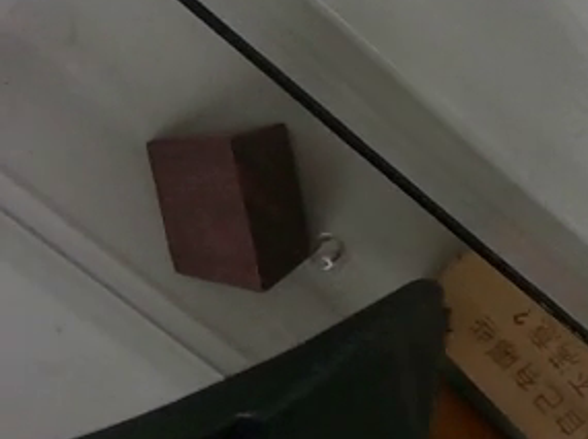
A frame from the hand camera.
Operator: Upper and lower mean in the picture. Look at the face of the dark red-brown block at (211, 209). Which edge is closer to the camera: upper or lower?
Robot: Upper.
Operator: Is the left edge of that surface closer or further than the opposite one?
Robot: Further.
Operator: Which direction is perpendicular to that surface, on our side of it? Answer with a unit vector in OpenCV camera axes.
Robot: x=-0.70, y=0.24, z=-0.68
